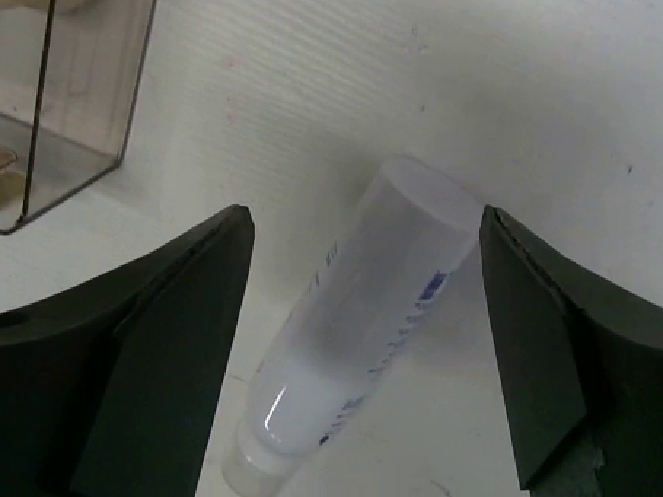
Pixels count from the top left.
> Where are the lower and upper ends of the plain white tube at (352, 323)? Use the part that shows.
(240, 495) and (447, 176)
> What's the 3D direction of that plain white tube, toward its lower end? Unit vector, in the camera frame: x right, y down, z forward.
[-0.44, 0.75, 0.50]
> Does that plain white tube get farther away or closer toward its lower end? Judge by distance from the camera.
Farther away.
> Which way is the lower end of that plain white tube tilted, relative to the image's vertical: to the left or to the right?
To the left.
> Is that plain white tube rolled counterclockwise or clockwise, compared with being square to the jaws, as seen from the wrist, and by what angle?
Clockwise by 32 degrees.
